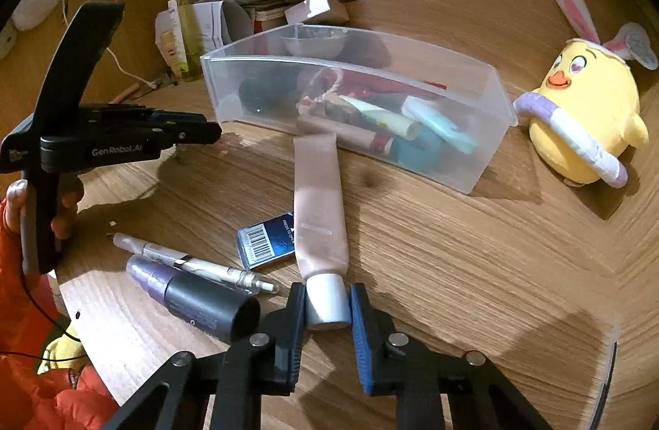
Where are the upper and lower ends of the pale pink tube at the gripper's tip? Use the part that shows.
(313, 134) and (327, 329)
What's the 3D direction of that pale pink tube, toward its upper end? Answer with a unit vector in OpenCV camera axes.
(-0.08, -0.77, 0.63)
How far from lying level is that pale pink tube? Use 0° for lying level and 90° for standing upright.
0 degrees
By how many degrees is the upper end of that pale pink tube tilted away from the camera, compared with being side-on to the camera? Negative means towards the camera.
42
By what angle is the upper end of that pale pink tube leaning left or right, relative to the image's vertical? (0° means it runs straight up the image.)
4 degrees left
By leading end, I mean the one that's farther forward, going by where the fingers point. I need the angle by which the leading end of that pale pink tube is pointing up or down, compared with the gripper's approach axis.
39 degrees up
